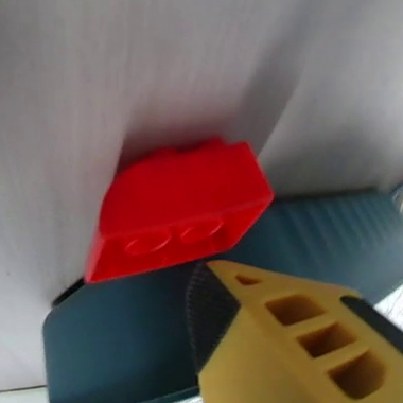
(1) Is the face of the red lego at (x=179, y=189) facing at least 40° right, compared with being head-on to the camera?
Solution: nope
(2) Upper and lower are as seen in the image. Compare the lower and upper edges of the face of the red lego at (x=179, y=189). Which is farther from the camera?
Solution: the upper edge
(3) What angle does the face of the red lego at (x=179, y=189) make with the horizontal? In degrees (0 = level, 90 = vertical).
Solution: 88°
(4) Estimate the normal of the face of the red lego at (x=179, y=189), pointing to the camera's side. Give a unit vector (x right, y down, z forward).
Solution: [0.29, -0.48, -0.83]
